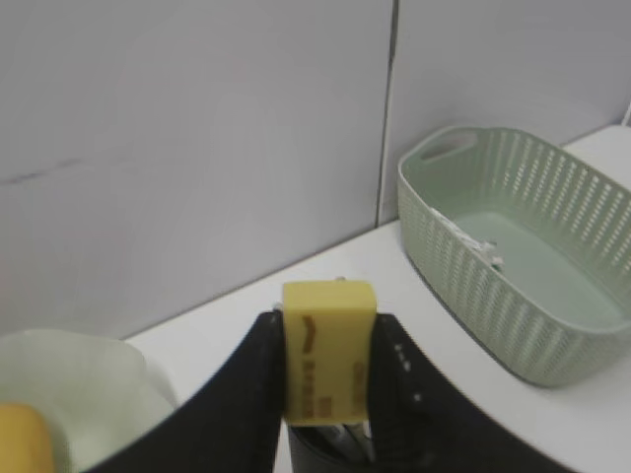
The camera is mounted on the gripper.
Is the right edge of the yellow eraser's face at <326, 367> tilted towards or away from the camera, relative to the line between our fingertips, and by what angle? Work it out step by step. Normal (right, down, forward): (0.09, 0.36, -0.93)
Line between the fingertips: (1.00, 0.01, 0.00)
Result: Away from the camera by 5°.
